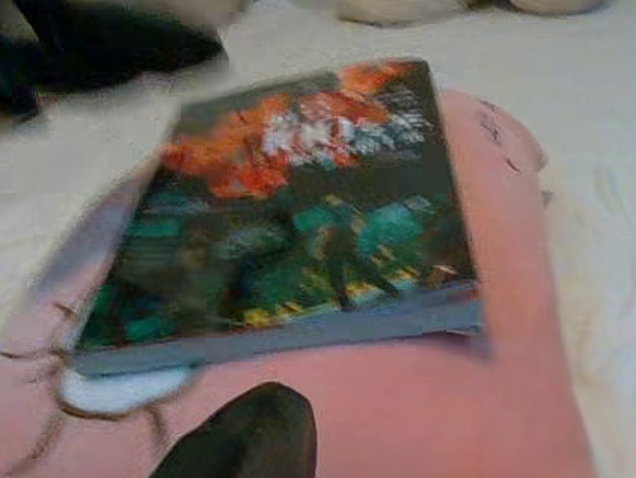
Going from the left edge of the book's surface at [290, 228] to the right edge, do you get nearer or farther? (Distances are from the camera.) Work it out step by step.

Normal (right, down, forward): [-0.28, -0.78, -0.56]
Result: nearer

